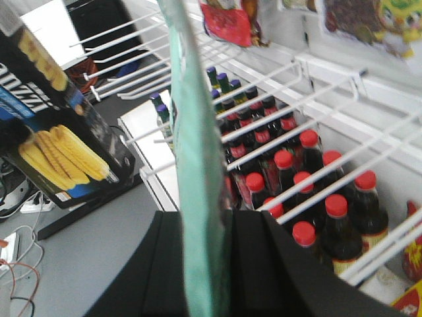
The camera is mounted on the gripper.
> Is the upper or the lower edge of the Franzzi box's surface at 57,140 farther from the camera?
the lower edge
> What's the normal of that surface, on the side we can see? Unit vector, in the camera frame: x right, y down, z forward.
x=0.06, y=0.60, z=-0.80
